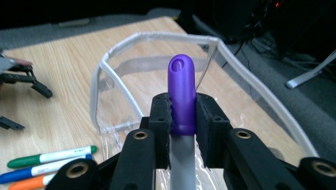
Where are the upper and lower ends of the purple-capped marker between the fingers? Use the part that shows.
column 181, row 54 and column 184, row 135
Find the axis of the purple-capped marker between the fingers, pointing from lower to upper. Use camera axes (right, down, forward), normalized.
x=-0.02, y=-0.97, z=0.24
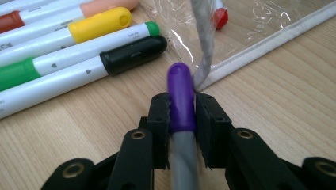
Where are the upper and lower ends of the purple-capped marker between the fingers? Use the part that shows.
column 178, row 62 and column 184, row 132
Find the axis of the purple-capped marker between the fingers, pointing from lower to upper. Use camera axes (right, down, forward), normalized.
x=-0.04, y=-0.90, z=0.43
